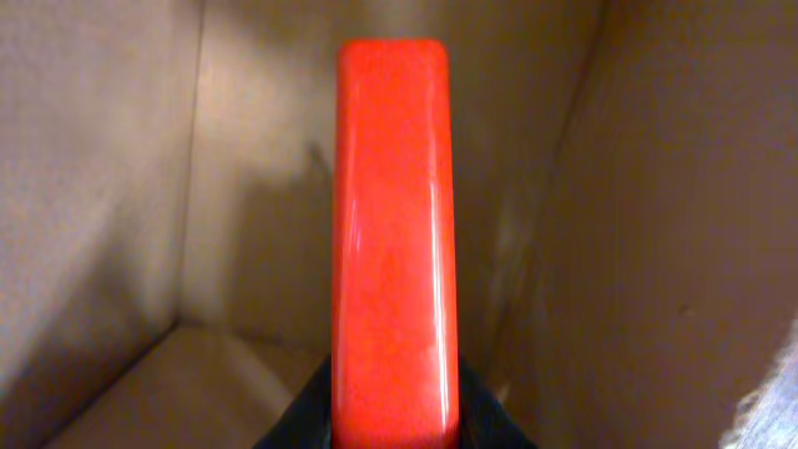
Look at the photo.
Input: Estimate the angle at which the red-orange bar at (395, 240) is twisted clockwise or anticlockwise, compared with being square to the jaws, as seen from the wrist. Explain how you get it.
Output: Ends: upper (400, 39); lower (390, 447)
Axis, lower to upper (right, down, forward): (0.02, -0.98, 0.19)
Fingers: (0.00, -0.44, 0.90)
Result: clockwise by 1°
